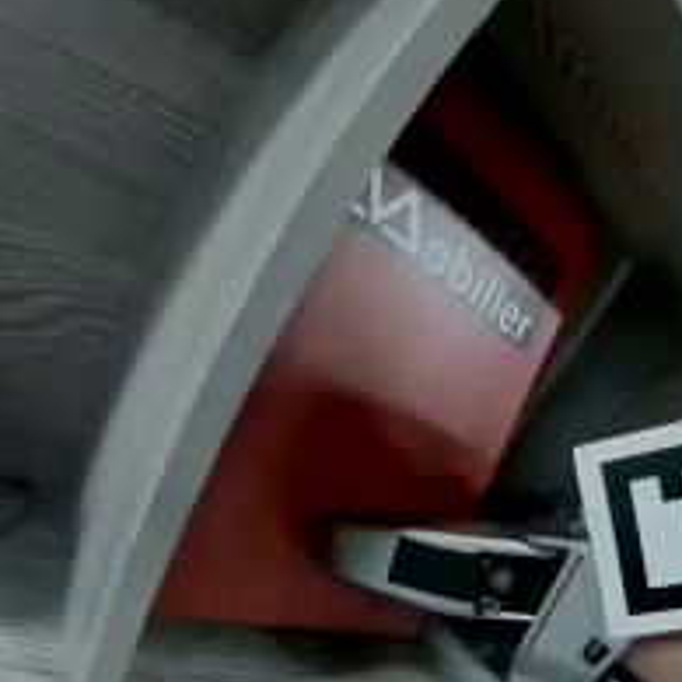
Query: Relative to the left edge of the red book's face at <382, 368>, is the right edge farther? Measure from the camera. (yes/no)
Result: yes
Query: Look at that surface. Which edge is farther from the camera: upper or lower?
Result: lower
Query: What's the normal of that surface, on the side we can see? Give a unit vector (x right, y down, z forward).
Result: [0.44, 0.09, -0.89]
